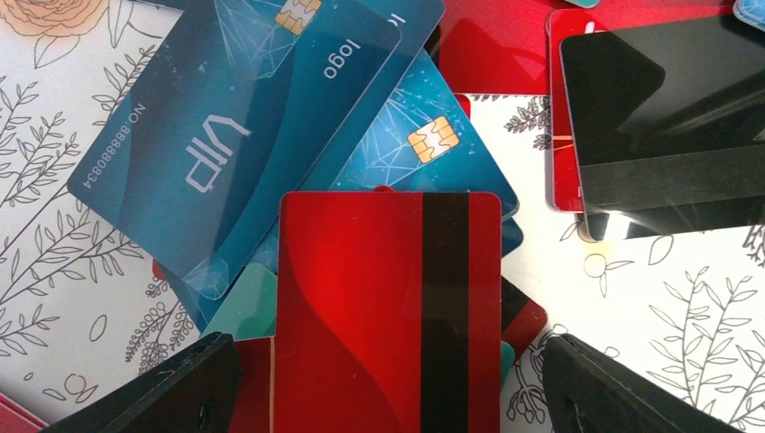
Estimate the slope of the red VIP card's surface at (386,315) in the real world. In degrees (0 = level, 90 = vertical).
1°
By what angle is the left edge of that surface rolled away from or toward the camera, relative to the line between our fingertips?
Away by 2°
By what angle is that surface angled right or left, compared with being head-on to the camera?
Left by 3°
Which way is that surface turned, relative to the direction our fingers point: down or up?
Up
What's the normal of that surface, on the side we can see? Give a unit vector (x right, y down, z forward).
(-0.06, -0.05, -1.00)
